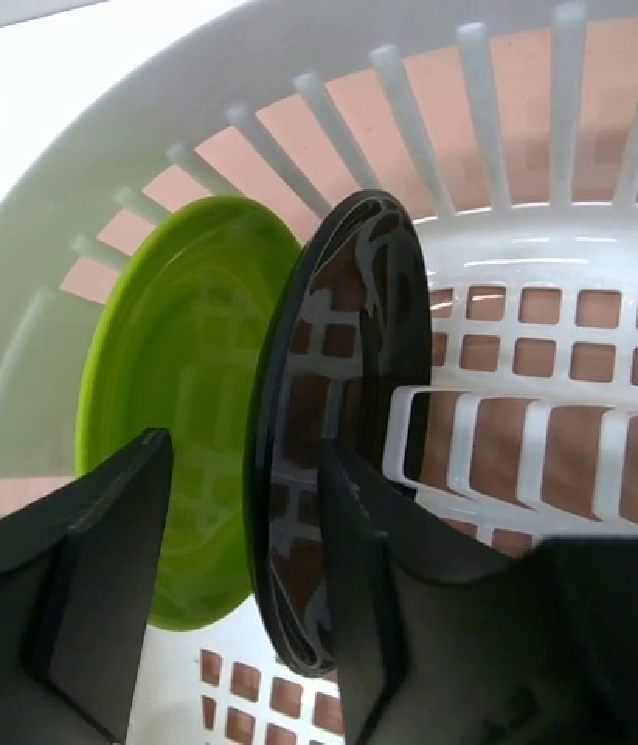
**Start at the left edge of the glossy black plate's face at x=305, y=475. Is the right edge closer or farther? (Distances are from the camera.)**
Farther.

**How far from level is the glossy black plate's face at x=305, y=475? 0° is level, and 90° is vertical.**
90 degrees.

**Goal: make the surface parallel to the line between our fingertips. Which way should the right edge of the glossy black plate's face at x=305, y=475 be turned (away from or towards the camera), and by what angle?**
Turn it 65 degrees towards the camera.

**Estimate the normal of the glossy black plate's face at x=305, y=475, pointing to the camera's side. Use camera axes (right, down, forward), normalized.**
x=0.94, y=0.03, z=-0.35

